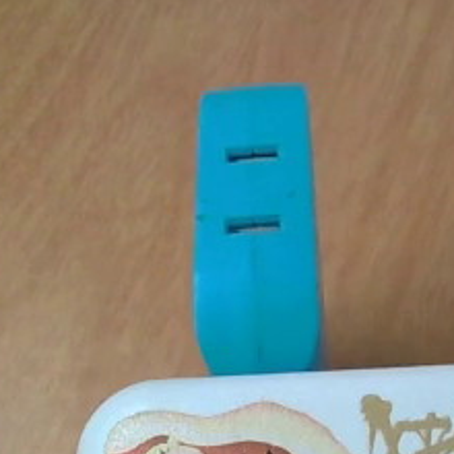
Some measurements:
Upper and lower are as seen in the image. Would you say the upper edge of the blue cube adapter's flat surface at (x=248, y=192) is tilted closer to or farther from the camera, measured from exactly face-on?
farther
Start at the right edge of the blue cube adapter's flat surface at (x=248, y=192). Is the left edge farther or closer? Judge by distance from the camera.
farther
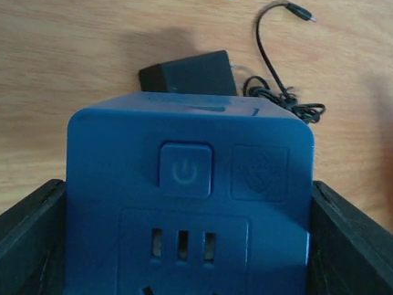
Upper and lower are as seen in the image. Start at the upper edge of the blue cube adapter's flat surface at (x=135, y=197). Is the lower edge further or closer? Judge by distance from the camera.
further
